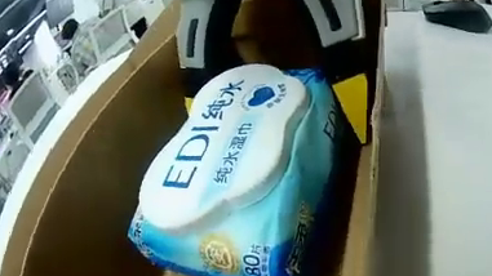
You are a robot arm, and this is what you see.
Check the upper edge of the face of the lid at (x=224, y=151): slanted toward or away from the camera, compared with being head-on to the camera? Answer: away
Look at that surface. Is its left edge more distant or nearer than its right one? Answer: more distant
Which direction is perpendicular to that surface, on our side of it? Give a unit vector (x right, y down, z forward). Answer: x=-0.33, y=-0.66, z=-0.67
